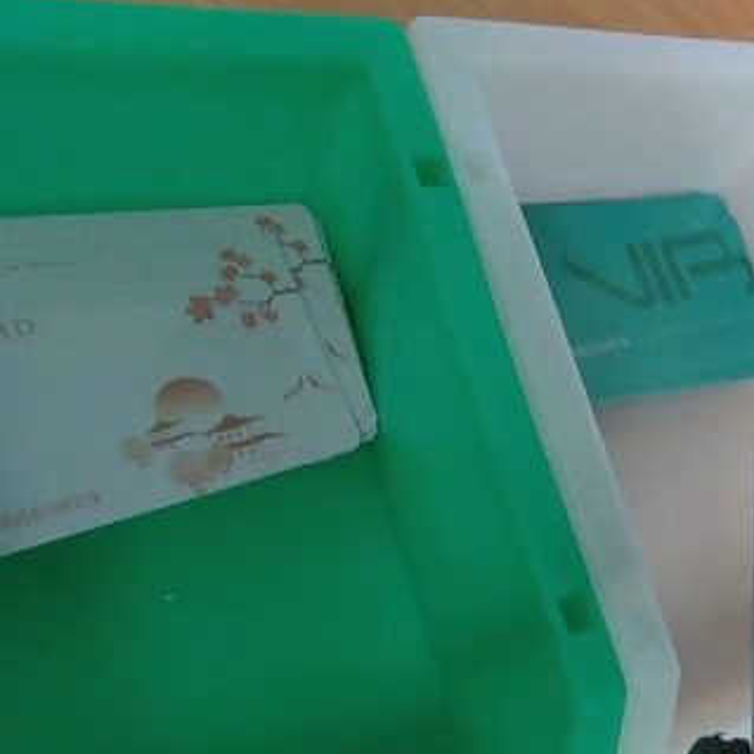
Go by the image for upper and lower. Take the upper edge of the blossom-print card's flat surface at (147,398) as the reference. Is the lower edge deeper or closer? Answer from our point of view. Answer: Closer.
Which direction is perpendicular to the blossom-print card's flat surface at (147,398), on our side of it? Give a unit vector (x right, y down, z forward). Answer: (0.19, -0.36, -0.91)
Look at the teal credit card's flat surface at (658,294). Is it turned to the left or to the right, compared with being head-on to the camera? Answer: To the right.
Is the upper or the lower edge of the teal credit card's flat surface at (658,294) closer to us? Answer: The lower edge.
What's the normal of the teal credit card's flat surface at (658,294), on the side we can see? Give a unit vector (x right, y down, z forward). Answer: (0.17, -0.37, -0.91)
